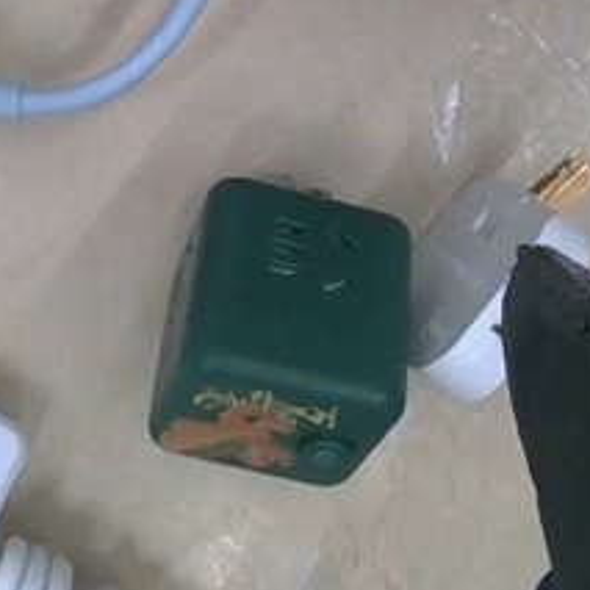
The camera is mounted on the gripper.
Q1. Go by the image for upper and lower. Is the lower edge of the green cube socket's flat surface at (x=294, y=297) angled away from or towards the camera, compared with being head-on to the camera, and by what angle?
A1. Towards by 28 degrees.

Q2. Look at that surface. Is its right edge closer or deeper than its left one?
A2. Deeper.

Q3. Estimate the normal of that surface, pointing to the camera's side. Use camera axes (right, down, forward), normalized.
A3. (0.28, -0.46, -0.85)

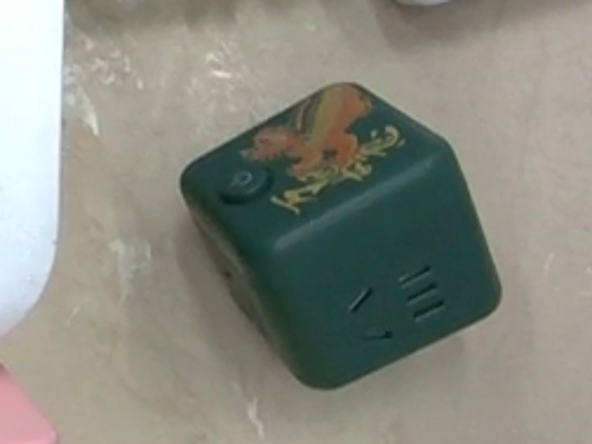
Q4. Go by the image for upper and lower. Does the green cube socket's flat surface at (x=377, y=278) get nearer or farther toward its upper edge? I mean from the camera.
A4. Nearer.

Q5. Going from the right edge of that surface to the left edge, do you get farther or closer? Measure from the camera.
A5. Closer.

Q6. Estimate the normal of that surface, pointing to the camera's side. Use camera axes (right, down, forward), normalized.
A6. (0.42, 0.42, -0.80)

